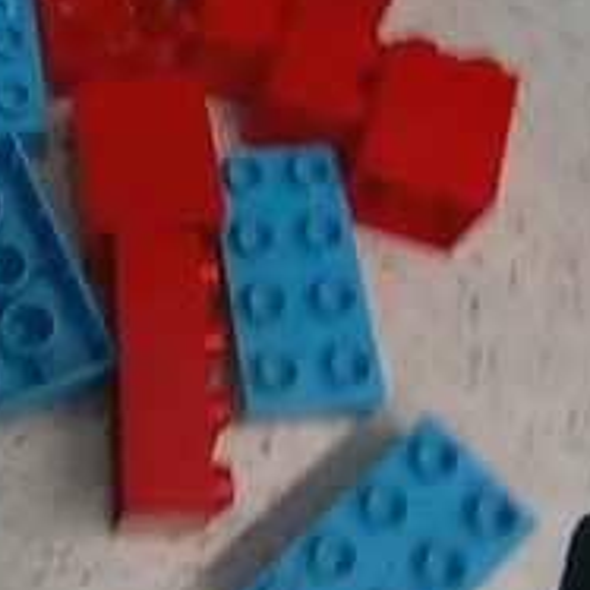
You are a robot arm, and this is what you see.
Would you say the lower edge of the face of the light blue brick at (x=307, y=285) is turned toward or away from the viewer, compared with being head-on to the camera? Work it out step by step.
Normal (right, down, forward): x=0.22, y=-0.30, z=-0.93
Result: toward the viewer
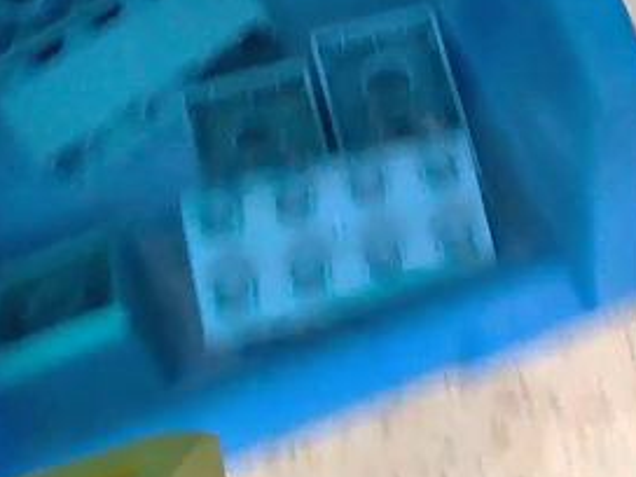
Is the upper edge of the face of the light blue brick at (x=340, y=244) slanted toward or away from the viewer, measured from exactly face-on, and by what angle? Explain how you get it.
Normal (right, down, forward): x=-0.09, y=-0.15, z=-0.98
Result: 8 deg away from the viewer
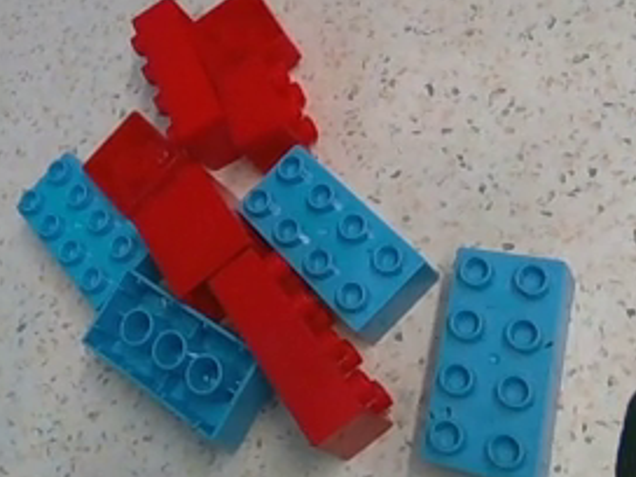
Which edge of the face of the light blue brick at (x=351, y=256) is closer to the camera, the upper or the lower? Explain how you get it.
Normal (right, down, forward): x=-0.33, y=-0.30, z=-0.90
Result: the lower edge
